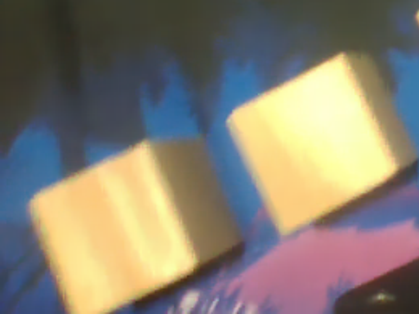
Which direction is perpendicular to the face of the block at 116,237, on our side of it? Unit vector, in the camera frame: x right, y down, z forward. [-0.36, 0.07, -0.93]
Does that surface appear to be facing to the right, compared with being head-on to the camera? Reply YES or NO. NO
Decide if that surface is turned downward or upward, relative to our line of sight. down
